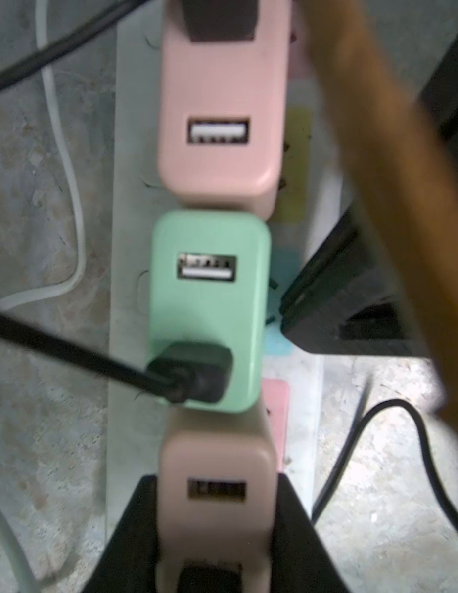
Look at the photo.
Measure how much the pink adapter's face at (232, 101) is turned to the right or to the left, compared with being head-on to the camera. 5 deg left
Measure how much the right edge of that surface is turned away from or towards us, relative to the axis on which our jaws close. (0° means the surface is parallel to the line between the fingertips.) 7 deg towards
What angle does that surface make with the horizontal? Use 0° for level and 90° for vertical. 1 deg
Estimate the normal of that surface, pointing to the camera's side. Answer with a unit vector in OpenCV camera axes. [-0.08, 0.11, -0.99]
